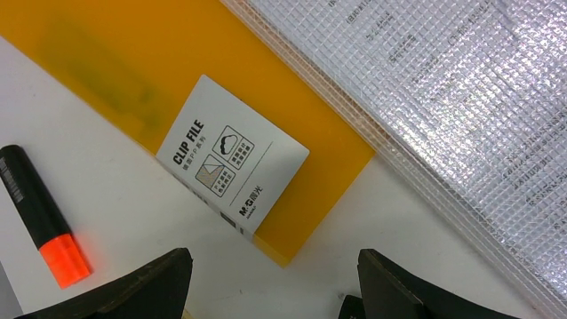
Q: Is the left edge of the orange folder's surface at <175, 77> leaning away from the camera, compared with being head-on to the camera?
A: Yes
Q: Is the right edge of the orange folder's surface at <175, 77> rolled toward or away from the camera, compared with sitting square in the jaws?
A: Toward the camera
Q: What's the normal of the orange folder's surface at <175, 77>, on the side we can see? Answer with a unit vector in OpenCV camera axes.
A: x=-0.32, y=0.07, z=-0.94
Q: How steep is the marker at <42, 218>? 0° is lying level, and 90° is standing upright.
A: 3 degrees
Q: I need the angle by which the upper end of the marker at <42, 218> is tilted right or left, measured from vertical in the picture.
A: 29 degrees left
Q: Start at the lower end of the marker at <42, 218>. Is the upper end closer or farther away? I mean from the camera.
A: Farther away
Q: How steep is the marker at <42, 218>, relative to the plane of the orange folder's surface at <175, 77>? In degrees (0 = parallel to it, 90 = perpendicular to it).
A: 2 degrees
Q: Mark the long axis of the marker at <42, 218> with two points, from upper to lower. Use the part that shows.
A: <3, 147> and <78, 282>
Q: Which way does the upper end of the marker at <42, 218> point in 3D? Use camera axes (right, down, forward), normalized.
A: x=-0.48, y=-0.87, z=0.13
